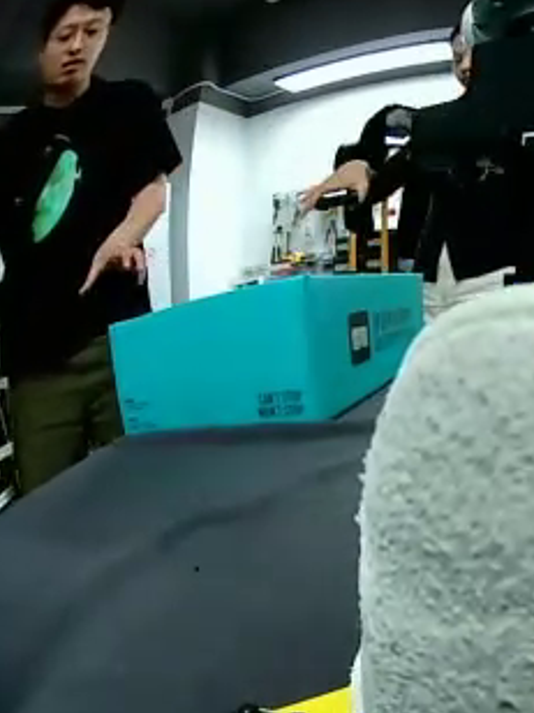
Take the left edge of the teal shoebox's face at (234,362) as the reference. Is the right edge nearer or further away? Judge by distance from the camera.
nearer
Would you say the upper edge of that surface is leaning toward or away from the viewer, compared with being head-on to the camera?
toward
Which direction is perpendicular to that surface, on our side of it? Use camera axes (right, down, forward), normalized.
x=-0.56, y=0.17, z=-0.81
